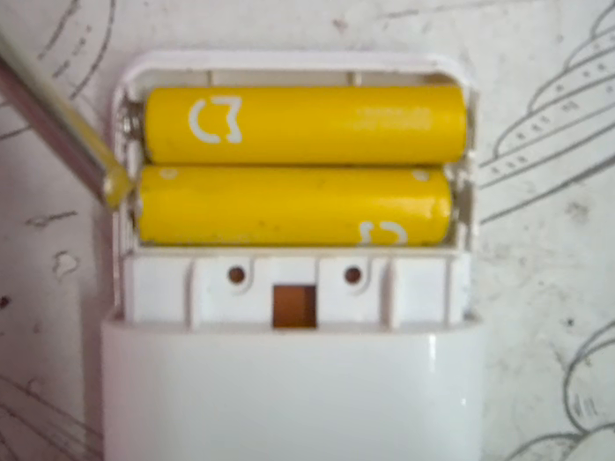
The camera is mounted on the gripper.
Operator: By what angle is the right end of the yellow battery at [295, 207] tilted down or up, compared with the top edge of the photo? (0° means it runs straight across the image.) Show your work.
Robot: Ends: right [451, 205]; left [137, 209]
Result: 1 degree up.
